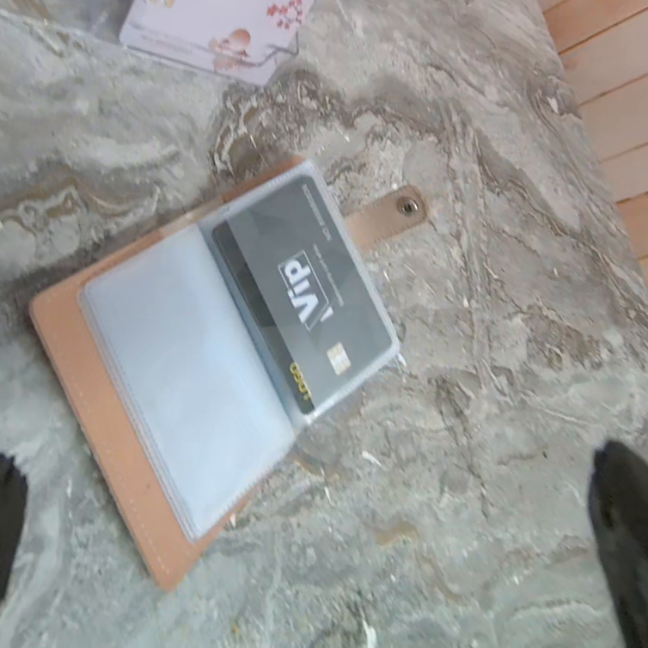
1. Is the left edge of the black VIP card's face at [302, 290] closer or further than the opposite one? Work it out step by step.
Normal (right, down, forward): (0.44, 0.01, -0.90)
Result: Closer
